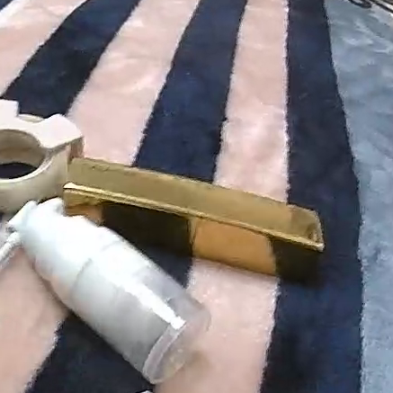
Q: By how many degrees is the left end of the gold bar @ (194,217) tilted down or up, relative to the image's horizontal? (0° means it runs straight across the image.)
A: 16 deg up
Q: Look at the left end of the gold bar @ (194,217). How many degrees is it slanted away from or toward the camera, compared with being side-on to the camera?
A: 6 deg toward the camera
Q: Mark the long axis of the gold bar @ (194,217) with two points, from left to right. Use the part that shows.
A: (64,183) and (321,258)
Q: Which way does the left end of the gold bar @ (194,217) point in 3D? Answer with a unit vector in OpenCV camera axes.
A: (-0.97, -0.24, -0.09)
